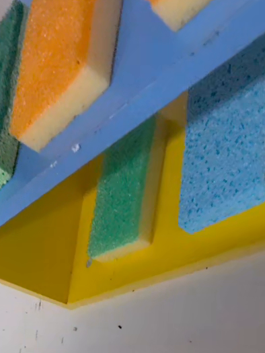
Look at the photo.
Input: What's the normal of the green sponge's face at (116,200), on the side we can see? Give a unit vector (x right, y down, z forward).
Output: (-0.74, -0.45, -0.50)
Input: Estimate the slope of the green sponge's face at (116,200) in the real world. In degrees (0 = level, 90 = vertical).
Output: 1°
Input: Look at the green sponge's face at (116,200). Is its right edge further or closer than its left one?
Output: closer
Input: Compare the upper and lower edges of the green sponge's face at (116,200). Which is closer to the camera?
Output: lower
